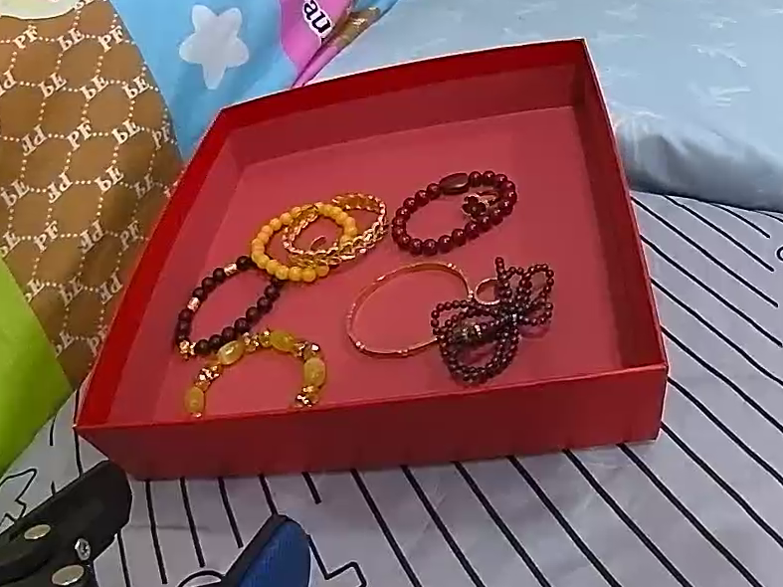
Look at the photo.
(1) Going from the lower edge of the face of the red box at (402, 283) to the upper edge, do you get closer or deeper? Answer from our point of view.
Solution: deeper
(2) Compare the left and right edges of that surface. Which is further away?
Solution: left
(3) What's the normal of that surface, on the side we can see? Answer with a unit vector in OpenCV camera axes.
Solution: [-0.28, -0.66, -0.70]
